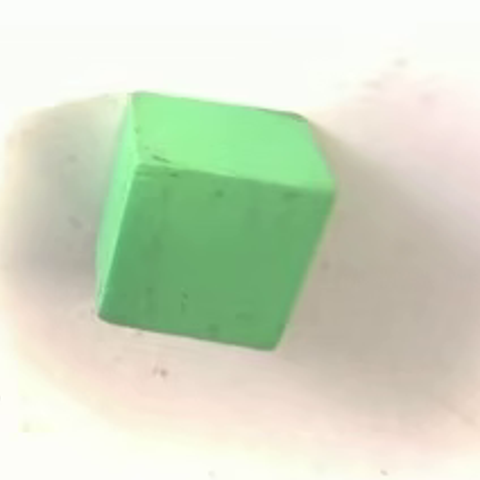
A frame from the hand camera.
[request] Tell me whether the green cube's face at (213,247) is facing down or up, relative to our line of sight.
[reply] down
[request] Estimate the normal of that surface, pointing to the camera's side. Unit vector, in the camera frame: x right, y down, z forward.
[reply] [0.12, 0.49, -0.86]
